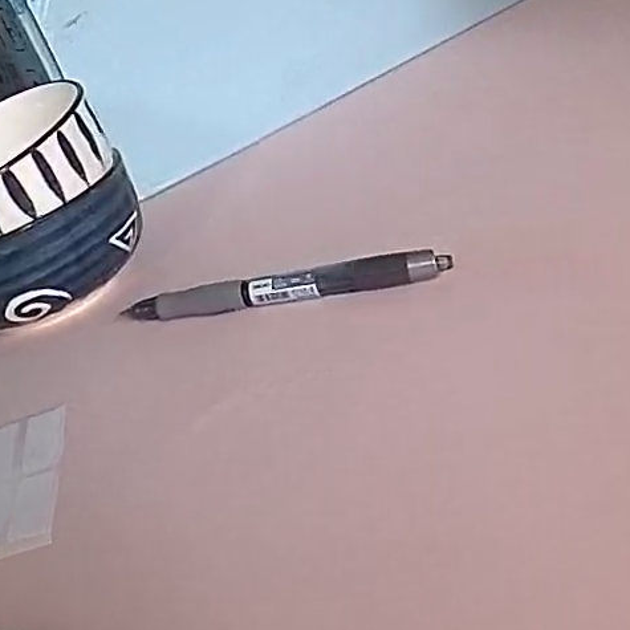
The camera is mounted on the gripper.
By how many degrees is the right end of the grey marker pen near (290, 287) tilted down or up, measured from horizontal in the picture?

9° up.

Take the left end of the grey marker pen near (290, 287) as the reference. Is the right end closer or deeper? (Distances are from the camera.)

Closer.

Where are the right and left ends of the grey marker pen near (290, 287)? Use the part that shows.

(454, 261) and (124, 313)

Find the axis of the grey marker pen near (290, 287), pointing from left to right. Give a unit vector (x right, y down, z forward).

x=0.91, y=-0.13, z=-0.39

